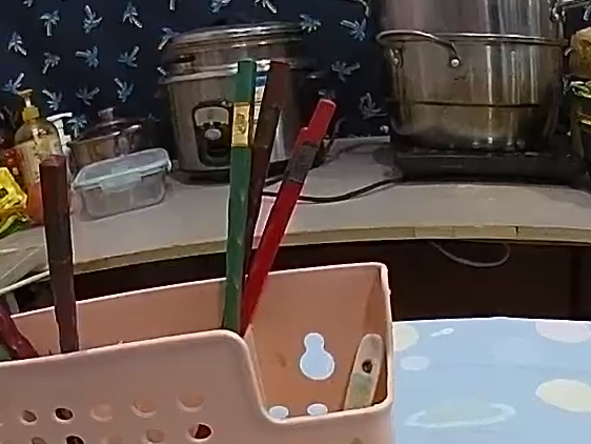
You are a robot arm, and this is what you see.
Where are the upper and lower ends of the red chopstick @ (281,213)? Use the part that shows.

(327,97) and (237,331)

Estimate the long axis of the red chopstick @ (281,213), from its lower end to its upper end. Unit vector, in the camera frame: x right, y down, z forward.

[0.34, -0.94, 0.07]

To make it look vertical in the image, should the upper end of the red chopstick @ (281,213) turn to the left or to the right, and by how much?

Turn it to the left by 21°

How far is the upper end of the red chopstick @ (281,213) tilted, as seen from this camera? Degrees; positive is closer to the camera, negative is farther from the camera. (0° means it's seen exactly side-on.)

-4

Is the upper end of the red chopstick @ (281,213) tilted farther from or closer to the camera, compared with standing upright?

Farther from the camera

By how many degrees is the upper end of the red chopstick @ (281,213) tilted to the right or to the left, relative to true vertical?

To the right by 30°

